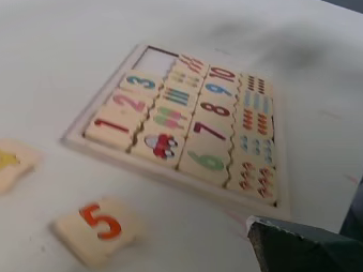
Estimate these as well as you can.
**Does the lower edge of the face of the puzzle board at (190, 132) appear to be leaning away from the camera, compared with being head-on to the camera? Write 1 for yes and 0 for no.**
0

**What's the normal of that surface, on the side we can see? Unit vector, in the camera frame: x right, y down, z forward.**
[0.35, -0.81, -0.47]

